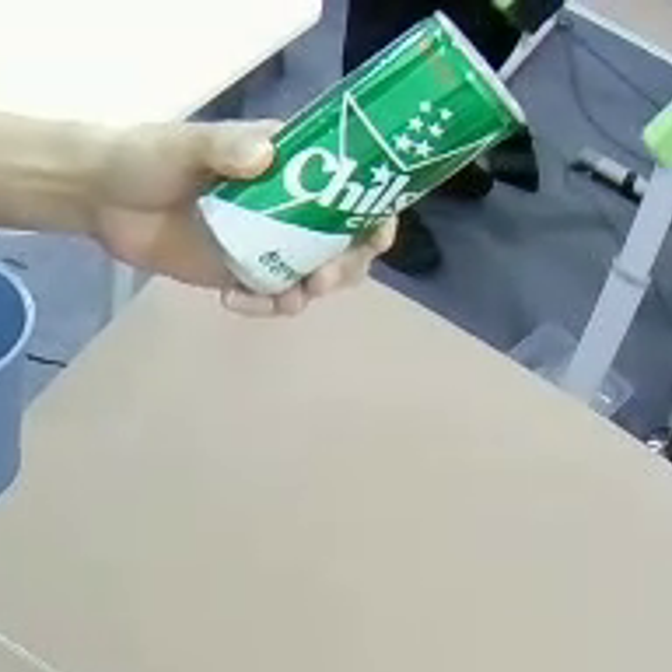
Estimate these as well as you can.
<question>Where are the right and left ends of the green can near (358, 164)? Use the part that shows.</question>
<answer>(486, 64) and (228, 267)</answer>
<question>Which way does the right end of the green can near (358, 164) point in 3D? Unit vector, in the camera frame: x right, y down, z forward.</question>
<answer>(0.72, -0.50, -0.48)</answer>
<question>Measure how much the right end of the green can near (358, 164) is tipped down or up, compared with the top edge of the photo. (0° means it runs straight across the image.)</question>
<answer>38 degrees up.</answer>
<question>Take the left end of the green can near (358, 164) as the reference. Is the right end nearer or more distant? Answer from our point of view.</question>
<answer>Nearer.</answer>
